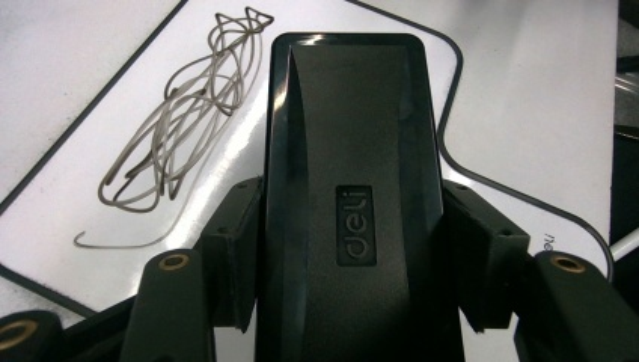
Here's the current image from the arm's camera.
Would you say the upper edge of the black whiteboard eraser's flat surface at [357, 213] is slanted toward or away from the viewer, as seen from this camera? away
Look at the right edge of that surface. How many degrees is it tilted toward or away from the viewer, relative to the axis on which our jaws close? 2° away
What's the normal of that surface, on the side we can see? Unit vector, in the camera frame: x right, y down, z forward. x=0.04, y=-0.33, z=-0.94
